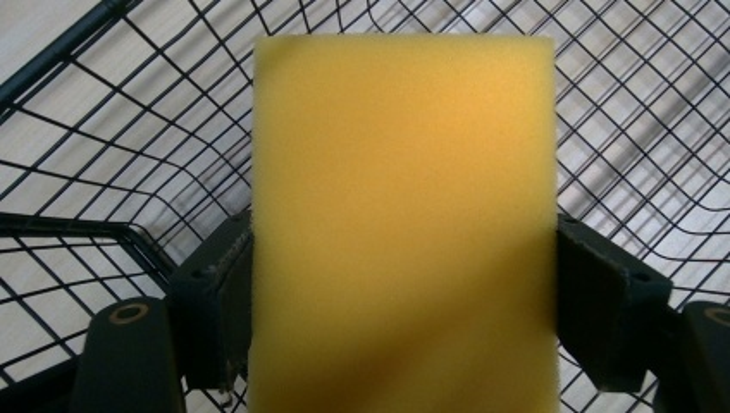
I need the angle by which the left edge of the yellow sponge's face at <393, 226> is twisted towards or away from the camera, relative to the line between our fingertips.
0°
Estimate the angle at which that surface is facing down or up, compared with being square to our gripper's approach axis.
Up by 16°
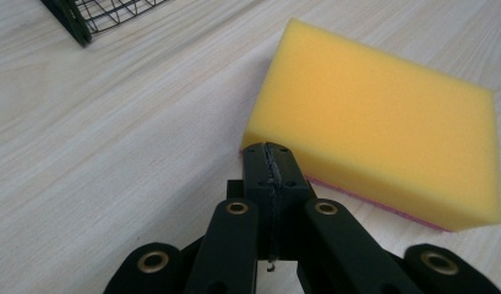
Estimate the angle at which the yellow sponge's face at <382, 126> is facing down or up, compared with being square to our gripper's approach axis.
Up by 40°
